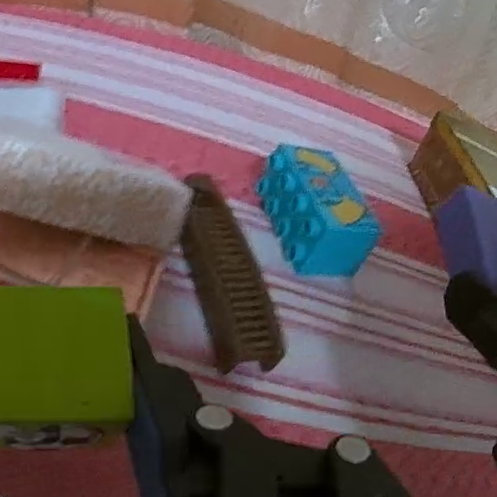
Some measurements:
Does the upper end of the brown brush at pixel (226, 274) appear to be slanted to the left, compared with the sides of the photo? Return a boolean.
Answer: True
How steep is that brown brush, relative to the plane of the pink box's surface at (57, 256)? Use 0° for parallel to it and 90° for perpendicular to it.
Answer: 2°.
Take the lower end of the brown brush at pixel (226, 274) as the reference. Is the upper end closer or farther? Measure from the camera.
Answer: Farther.
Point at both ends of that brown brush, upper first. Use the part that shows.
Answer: (192, 174) and (254, 376)
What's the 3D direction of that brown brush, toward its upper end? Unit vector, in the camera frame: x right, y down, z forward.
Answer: x=-0.30, y=-0.74, z=0.60
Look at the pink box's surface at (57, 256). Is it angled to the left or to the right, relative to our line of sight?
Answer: To the right.
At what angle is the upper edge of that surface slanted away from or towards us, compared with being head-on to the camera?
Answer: 39° away from us.
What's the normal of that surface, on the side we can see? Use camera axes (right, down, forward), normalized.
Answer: x=0.43, y=-0.64, z=-0.64
